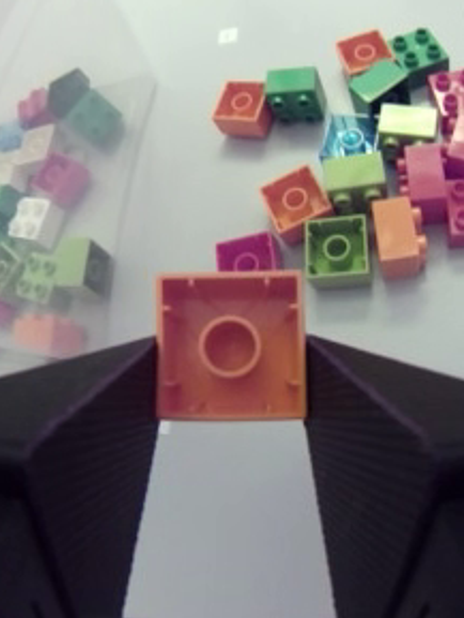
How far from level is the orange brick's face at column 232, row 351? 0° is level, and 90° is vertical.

21°

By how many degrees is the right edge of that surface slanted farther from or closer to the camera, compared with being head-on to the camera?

0°

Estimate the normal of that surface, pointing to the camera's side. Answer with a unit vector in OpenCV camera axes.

x=0.00, y=-0.20, z=-0.98

